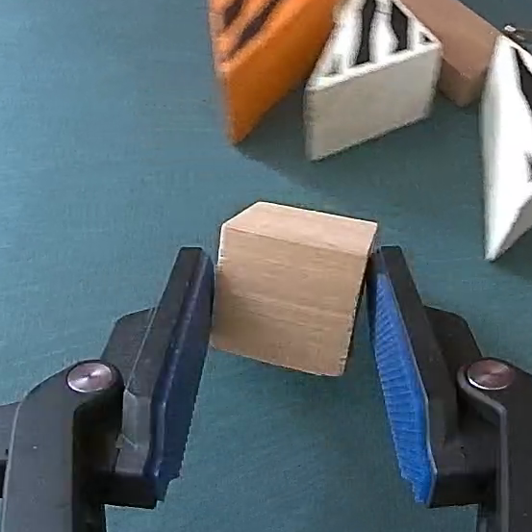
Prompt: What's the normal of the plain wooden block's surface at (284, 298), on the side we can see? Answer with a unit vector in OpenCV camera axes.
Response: [-0.26, 0.31, -0.91]

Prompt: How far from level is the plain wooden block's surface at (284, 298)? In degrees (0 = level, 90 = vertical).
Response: 47°

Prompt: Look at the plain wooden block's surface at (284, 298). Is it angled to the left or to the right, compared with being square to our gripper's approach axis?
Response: to the left

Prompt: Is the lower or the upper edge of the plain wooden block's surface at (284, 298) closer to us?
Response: the upper edge

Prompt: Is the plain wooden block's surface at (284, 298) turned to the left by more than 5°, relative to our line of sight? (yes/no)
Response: yes

